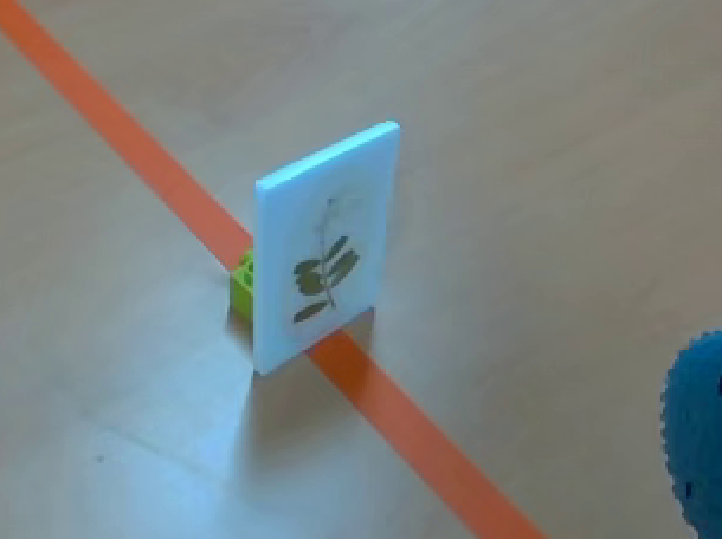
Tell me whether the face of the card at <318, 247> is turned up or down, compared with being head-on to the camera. Down.
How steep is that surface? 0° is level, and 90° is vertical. 83°.
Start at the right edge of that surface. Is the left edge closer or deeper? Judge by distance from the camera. Closer.
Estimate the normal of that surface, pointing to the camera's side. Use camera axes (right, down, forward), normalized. [0.65, 0.55, -0.52]
